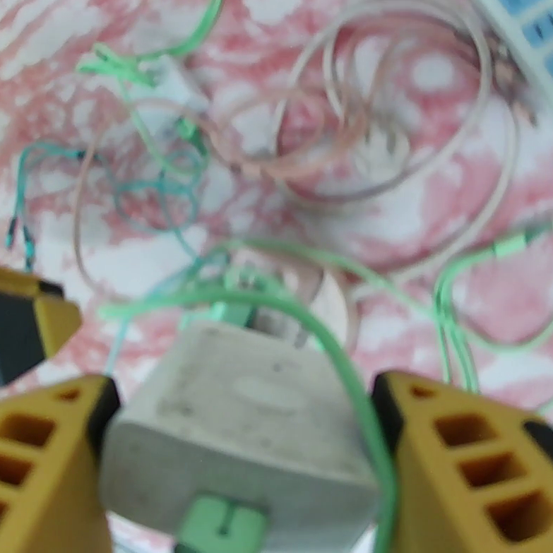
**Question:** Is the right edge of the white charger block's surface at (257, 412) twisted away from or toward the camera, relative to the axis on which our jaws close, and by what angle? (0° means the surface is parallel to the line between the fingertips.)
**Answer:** 16° away

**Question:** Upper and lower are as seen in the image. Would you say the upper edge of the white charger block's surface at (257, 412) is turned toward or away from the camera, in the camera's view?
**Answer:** away

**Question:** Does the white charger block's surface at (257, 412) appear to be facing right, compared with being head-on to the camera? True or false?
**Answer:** true

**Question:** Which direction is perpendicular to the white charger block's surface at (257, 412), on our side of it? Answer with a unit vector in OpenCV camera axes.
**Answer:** x=0.28, y=-0.89, z=-0.35

